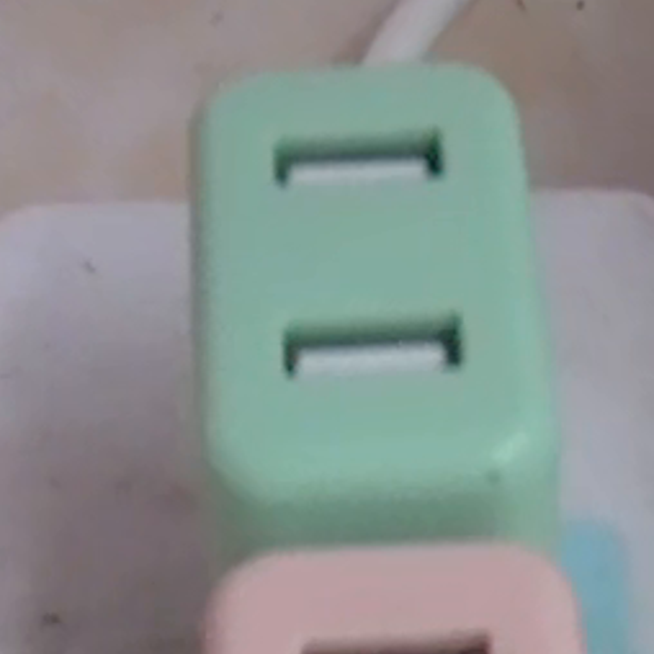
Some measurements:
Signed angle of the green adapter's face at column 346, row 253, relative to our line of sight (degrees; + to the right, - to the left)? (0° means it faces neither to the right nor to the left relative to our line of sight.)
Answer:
-4
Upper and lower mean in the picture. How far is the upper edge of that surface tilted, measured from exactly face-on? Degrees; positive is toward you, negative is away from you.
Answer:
-48
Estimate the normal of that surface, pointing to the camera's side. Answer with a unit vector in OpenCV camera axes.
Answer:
(-0.06, -0.71, -0.70)
